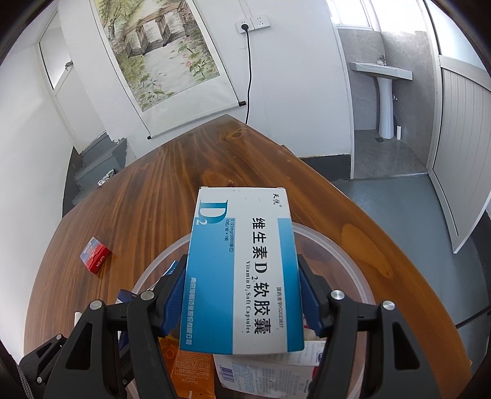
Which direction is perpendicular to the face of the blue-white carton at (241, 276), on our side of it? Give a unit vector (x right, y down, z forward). (0.02, -0.64, -0.77)
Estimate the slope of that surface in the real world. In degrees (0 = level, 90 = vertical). 21°.
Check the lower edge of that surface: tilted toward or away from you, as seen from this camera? Toward.
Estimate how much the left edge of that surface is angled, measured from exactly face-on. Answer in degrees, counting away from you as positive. 0
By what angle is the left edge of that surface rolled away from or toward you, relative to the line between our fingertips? 0°.
